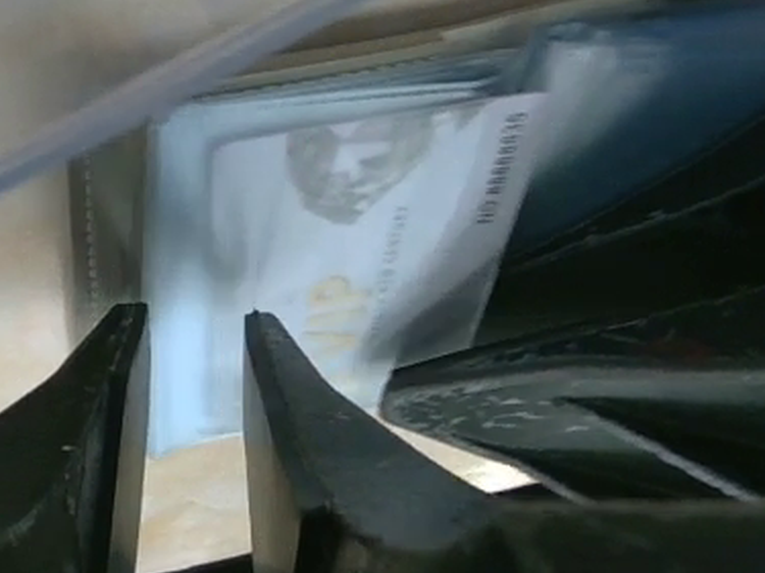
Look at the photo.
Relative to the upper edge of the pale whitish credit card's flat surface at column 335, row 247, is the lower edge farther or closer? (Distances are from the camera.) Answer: Farther.
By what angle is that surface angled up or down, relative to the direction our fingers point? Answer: Up by 9 deg.
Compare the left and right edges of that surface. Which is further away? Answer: Right.
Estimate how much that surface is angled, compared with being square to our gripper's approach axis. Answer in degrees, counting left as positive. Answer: -13
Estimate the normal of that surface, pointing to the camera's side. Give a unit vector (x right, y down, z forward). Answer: (0.36, 0.69, -0.63)
